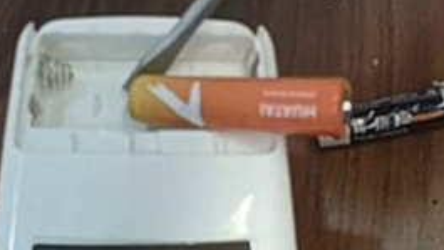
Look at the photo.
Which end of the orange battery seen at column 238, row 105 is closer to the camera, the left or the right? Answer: The right end.
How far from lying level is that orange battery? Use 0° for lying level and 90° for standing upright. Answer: 5°.
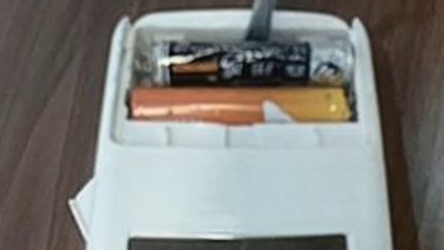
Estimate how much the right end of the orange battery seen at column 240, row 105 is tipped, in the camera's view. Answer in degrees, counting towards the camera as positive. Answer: 1
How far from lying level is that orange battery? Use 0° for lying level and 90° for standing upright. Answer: 32°.
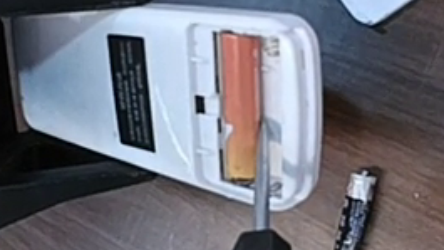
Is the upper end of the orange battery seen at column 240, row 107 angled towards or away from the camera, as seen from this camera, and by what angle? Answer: Towards the camera by 19°.
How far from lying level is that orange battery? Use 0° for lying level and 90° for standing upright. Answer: 24°.
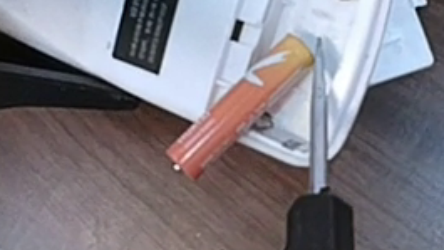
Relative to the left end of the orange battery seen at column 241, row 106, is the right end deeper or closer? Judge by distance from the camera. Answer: Deeper.
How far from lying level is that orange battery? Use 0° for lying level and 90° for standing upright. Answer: 10°.
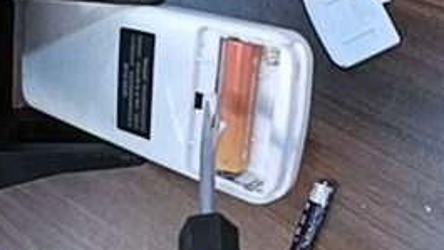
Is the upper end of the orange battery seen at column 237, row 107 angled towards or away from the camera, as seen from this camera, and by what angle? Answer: Towards the camera by 17°.
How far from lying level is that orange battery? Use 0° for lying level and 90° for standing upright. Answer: 27°.
